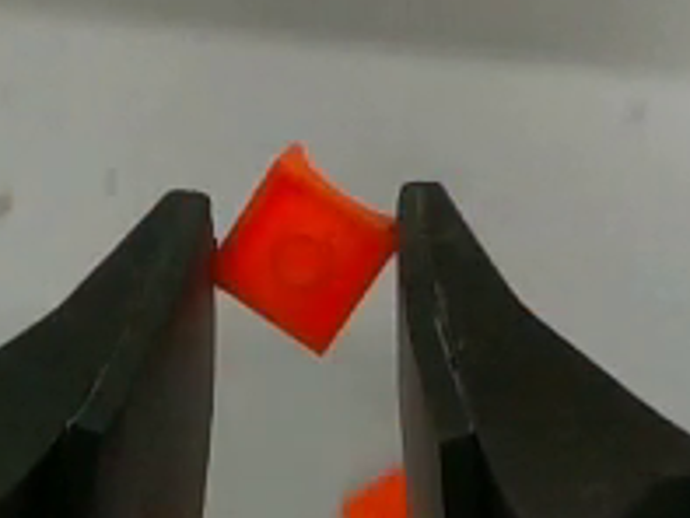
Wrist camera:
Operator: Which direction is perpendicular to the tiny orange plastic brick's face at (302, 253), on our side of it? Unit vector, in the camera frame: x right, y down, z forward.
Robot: (-0.02, 0.00, -1.00)
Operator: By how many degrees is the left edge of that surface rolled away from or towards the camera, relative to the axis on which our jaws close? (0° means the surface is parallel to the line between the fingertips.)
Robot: 0°
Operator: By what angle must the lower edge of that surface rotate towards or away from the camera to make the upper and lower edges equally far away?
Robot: 0°
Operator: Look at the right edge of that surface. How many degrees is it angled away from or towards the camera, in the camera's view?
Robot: Towards the camera by 3°
